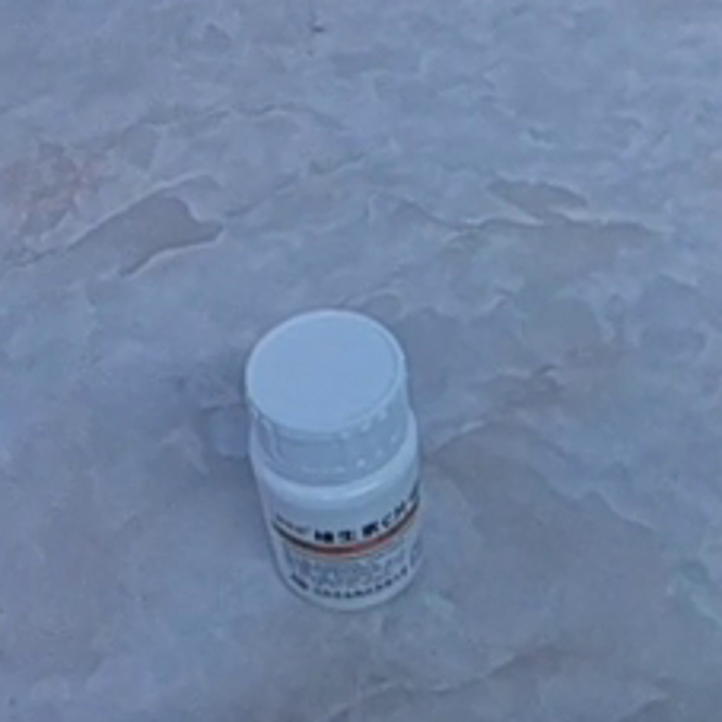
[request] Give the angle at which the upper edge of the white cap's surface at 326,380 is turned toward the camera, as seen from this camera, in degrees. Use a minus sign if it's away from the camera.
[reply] -37
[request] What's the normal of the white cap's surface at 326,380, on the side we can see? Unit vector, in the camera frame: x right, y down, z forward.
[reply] (-0.11, -0.61, -0.79)
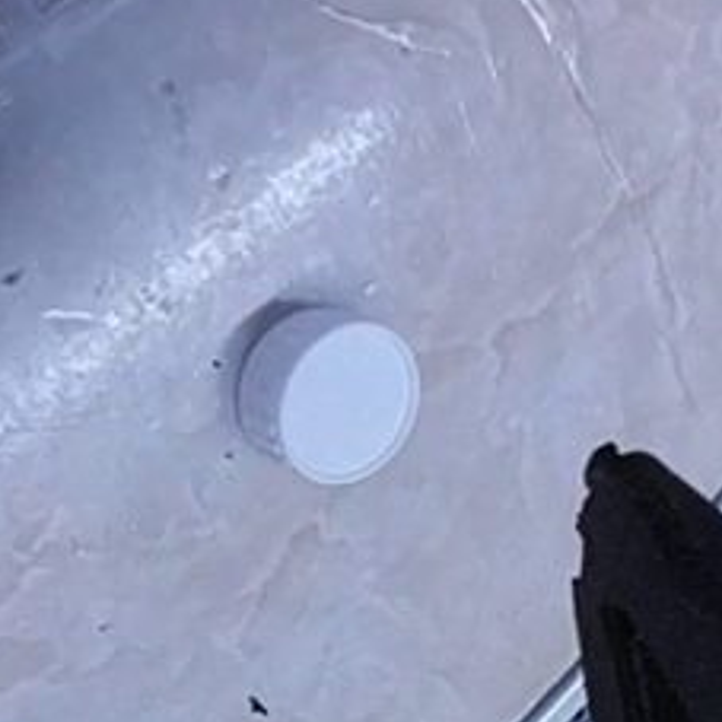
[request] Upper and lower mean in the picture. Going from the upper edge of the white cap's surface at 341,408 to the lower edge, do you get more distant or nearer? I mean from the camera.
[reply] More distant.
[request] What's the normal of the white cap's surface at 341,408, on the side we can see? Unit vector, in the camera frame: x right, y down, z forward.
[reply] (0.57, 0.21, -0.80)
